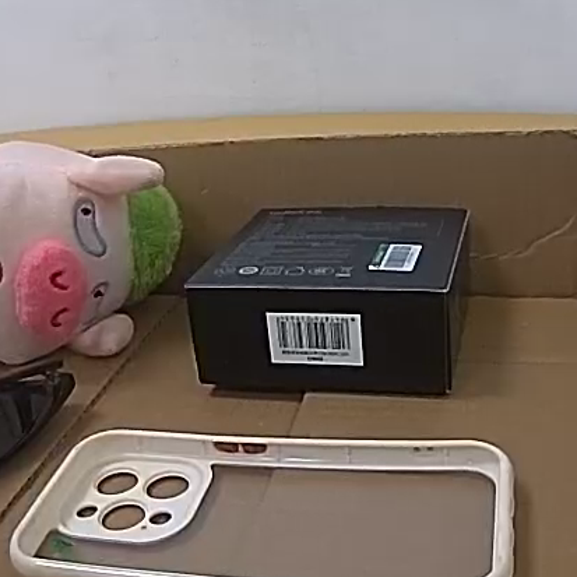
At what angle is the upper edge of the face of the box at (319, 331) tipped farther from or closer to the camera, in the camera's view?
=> 25 degrees closer to the camera
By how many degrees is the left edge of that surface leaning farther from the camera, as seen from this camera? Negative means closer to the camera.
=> 13
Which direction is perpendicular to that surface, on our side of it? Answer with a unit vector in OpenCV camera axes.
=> [-0.24, 0.37, -0.90]
